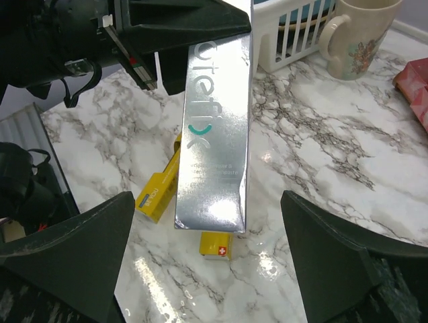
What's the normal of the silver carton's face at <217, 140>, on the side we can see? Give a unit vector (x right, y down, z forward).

[-0.17, -0.25, -0.95]

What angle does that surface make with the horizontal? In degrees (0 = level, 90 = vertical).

18 degrees

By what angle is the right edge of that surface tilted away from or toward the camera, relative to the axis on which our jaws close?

Toward by 9 degrees

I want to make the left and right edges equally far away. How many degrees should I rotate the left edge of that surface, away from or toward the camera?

Turn it toward the camera by 10 degrees

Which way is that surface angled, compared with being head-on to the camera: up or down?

Up

